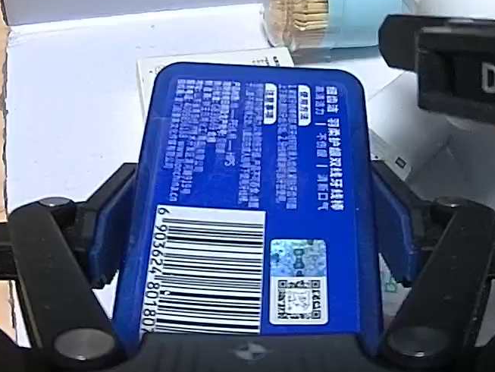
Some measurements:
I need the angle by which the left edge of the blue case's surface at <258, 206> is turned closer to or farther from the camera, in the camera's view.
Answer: 2 degrees closer
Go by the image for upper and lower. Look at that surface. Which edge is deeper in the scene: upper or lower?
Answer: upper
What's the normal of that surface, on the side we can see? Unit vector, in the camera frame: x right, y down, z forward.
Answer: x=0.02, y=-0.52, z=-0.86
